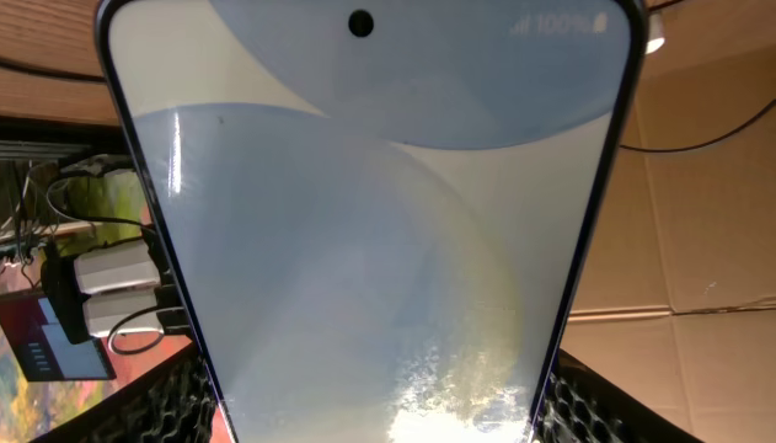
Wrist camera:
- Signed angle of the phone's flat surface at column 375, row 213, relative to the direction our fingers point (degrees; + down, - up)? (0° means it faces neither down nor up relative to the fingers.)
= 3
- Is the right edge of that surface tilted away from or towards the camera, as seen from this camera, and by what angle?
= 4° towards
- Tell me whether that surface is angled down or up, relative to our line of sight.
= down
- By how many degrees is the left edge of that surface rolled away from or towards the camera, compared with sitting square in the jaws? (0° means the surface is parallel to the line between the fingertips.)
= 2° away
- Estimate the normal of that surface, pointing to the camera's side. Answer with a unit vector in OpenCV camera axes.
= (-0.04, 0.49, -0.87)
